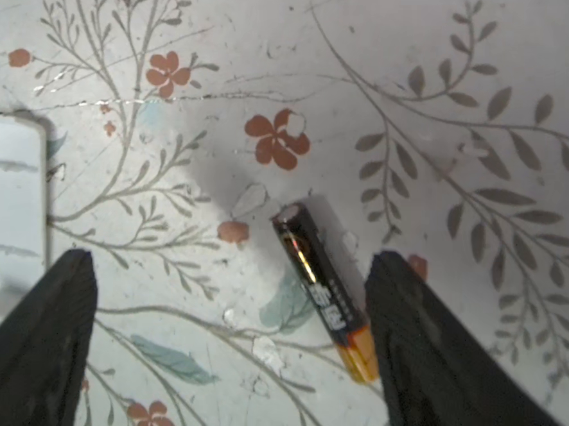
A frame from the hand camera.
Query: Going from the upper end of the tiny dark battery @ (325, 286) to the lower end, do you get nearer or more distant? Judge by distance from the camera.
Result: More distant.
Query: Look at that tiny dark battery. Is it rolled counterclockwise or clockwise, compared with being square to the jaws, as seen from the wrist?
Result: CCW.
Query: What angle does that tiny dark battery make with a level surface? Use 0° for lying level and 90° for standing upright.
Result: 2 deg.
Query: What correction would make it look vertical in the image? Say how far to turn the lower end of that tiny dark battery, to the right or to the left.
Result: Turn it 29 deg left.
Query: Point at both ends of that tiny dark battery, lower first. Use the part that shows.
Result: (376, 379) and (282, 208)
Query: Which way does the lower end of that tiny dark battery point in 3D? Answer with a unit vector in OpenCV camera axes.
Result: [0.48, 0.80, 0.35]
